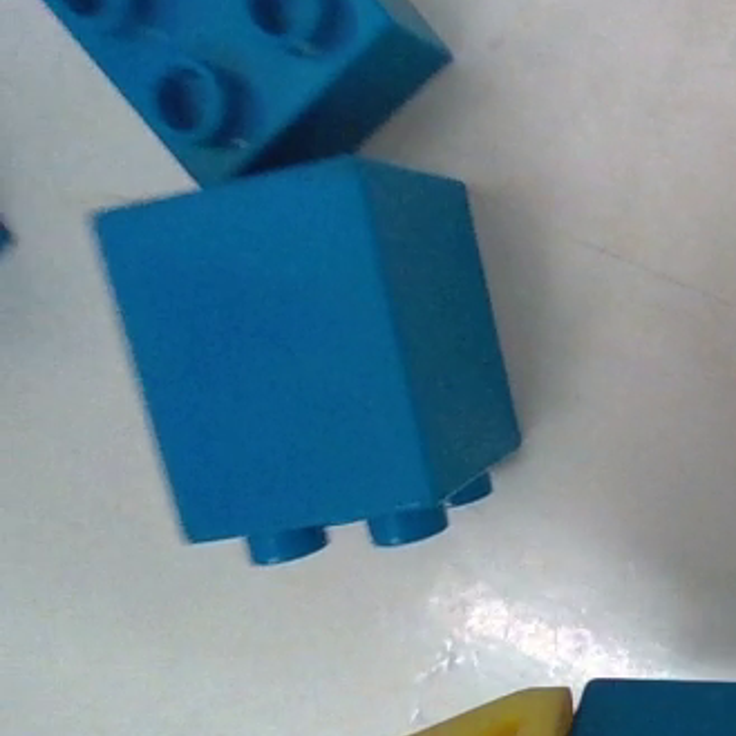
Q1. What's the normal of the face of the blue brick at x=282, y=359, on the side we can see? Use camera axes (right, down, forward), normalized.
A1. [-0.46, 0.14, -0.88]

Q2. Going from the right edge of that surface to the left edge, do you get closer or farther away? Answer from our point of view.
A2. farther away

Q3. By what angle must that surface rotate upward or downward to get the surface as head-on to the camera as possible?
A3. turn it up by 9 degrees

